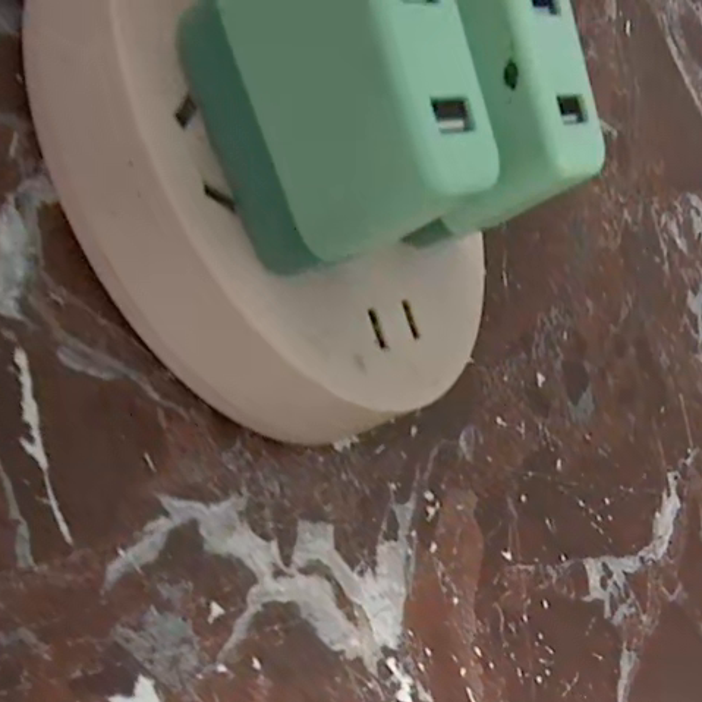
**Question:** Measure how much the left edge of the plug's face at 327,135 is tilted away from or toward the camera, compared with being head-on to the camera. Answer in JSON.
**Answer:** {"direction": "away", "degrees": 38}

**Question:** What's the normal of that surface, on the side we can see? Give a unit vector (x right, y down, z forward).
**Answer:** x=-0.60, y=0.22, z=-0.77

